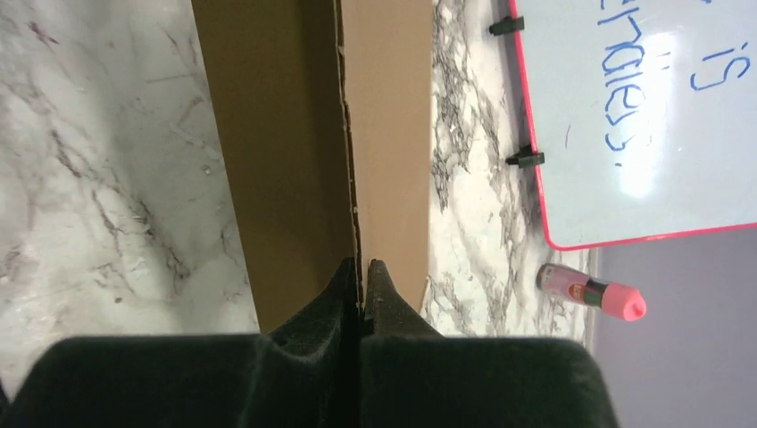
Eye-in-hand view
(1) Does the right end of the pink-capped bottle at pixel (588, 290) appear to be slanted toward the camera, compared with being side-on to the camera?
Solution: yes
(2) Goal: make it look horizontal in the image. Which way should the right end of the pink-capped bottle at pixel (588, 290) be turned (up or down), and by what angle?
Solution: turn it 19 deg up
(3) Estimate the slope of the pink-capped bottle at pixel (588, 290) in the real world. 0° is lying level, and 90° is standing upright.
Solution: 89 deg
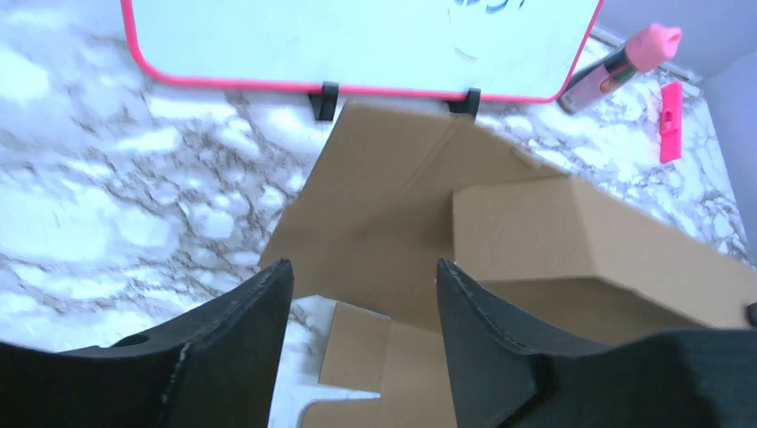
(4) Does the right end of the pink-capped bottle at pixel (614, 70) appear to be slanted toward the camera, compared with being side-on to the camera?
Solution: yes
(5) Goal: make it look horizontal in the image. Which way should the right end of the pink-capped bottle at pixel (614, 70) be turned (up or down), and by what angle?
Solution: turn it 32 deg down
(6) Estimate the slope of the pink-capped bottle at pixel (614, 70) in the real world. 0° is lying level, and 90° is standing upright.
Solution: 89 deg
